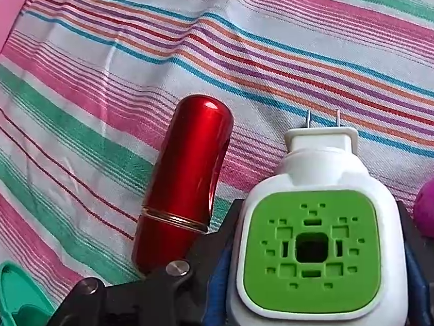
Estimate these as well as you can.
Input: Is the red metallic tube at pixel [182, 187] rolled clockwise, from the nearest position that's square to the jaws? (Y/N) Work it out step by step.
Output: Ends: upper [215, 98]; lower [155, 277]
Axis, lower to upper (right, down, forward): (0.32, -0.91, 0.26)
Fingers: (0.29, -0.37, 0.88)
Result: Y
